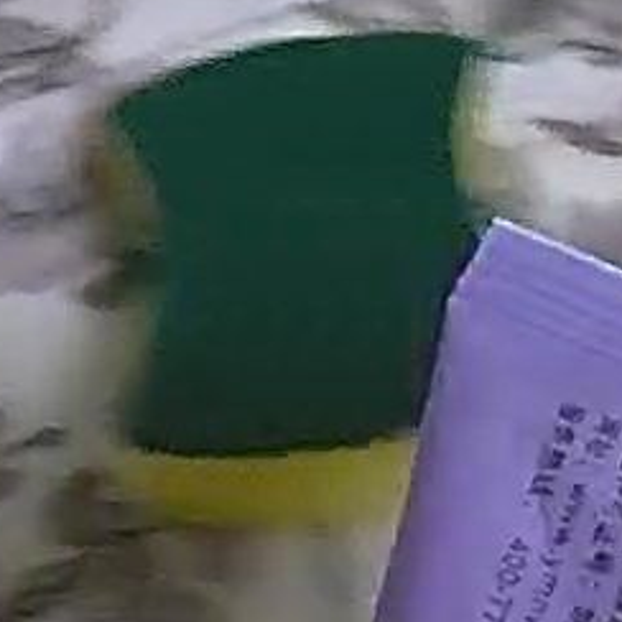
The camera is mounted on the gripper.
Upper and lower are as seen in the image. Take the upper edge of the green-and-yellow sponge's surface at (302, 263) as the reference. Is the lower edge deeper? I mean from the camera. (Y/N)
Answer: N
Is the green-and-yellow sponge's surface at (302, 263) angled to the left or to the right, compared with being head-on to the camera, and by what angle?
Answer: left by 8 deg
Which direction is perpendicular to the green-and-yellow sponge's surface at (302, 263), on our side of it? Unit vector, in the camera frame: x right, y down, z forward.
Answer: [-0.11, -0.60, -0.79]
